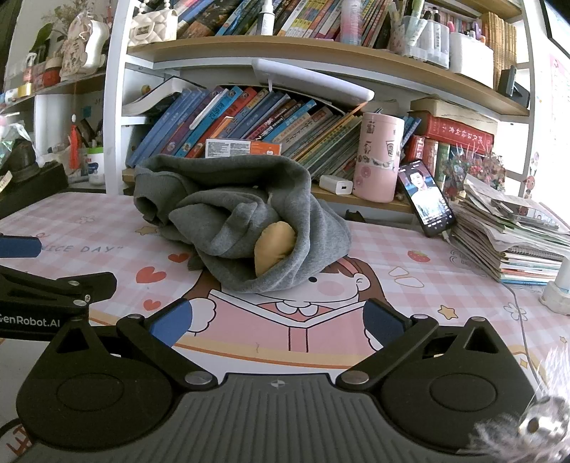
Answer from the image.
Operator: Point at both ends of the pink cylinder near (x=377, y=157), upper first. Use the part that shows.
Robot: (x=383, y=114) and (x=370, y=200)
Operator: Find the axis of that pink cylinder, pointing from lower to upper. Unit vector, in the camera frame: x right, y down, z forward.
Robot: x=0.11, y=-0.93, z=-0.35
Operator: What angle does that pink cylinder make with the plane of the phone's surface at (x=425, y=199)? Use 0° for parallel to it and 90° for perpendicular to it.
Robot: 36 degrees
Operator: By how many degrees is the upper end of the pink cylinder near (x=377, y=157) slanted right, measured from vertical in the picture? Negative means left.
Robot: 8
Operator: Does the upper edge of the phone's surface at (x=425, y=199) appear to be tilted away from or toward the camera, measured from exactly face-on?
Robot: away from the camera
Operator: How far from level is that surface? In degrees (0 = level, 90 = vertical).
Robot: 52 degrees
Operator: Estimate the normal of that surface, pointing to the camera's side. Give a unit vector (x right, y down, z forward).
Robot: x=-0.25, y=-0.32, z=-0.91
